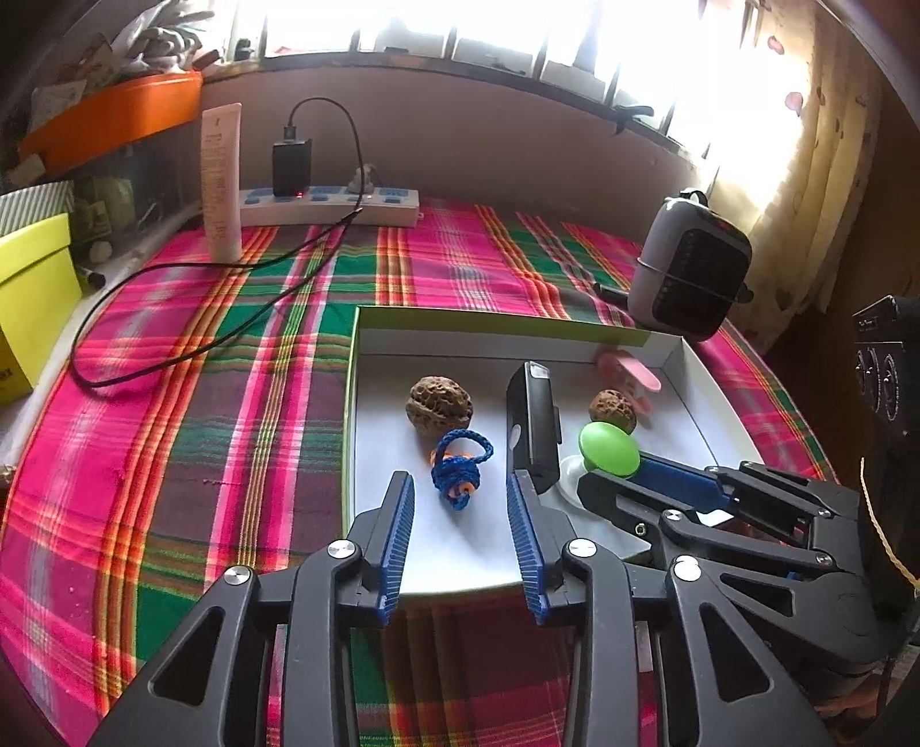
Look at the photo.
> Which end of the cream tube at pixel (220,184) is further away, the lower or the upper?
The lower end
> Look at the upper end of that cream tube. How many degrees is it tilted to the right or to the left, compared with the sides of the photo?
0 deg
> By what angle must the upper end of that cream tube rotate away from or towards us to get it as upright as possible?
Turn it 4 deg towards us
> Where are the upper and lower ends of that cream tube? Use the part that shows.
(225,104) and (224,264)
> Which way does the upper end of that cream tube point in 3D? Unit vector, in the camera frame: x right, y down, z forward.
(0.21, -0.77, -0.61)
